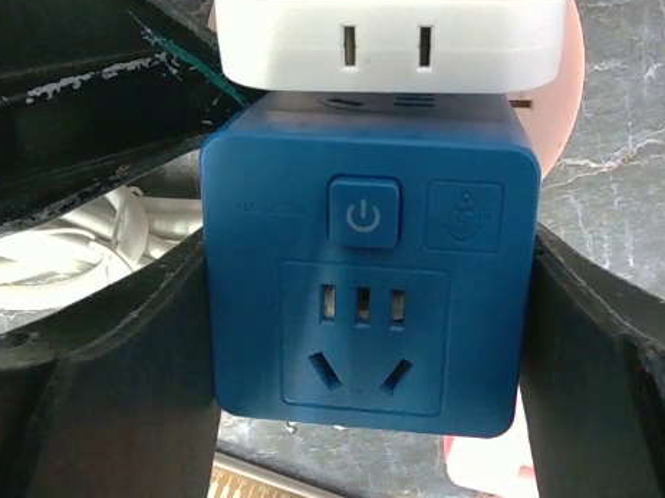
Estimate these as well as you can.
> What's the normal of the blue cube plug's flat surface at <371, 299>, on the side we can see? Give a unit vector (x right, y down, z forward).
(-0.15, 0.36, -0.92)
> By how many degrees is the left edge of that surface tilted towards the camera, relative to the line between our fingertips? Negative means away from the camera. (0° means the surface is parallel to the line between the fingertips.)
-4
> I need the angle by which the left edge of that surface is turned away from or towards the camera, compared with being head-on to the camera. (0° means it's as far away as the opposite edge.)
Away by 6 degrees
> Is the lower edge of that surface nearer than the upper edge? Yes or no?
No
